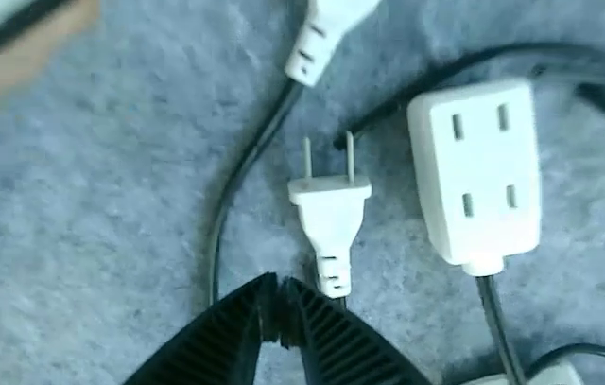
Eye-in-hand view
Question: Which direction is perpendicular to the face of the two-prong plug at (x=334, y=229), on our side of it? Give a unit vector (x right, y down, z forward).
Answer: [0.07, 0.41, -0.91]

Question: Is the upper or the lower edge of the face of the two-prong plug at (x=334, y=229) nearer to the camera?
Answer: the upper edge

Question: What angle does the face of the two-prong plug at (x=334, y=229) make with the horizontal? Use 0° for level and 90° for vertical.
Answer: 6 degrees

